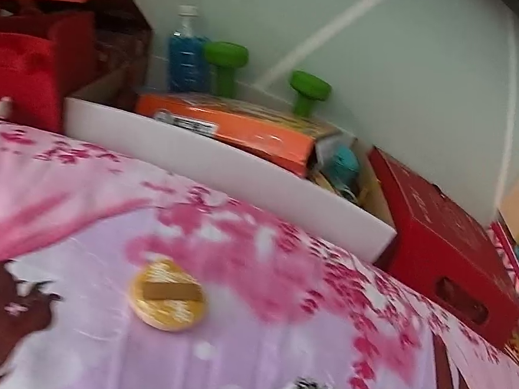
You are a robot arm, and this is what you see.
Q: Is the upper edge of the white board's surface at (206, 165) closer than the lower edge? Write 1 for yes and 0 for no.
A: 1
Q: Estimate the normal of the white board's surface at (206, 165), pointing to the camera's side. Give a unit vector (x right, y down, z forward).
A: x=-0.02, y=0.31, z=-0.95
